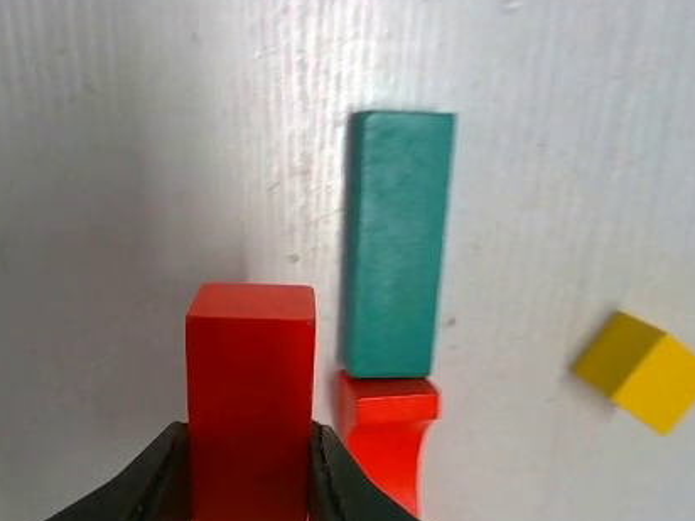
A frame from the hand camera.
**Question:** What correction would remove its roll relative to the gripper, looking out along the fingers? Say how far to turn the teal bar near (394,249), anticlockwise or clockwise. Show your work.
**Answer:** Ends: upper (401,112); lower (387,378)
Axis, lower to upper (right, down, forward): x=0.03, y=-0.99, z=-0.15
Fingers: x=-0.06, y=-0.67, z=0.74
Result: 0 deg

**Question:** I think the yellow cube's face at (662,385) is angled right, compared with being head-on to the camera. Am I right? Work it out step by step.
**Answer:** Normal (right, down, forward): x=0.18, y=0.17, z=-0.97
Result: yes

